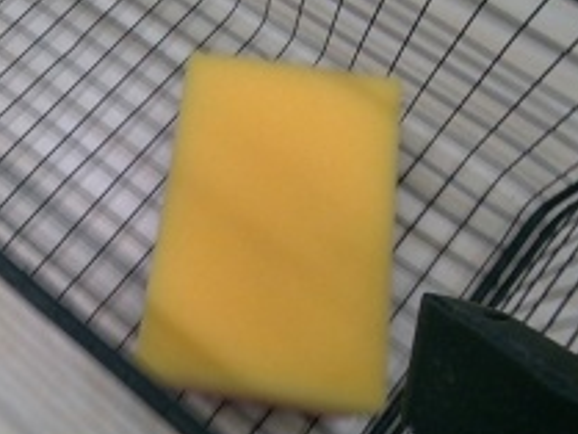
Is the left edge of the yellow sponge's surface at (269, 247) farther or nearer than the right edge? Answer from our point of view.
nearer
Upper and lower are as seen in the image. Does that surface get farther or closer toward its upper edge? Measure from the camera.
farther
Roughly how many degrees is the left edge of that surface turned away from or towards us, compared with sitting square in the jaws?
away from us by 3°
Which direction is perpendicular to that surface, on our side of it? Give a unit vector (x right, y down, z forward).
x=0.21, y=-0.37, z=-0.90
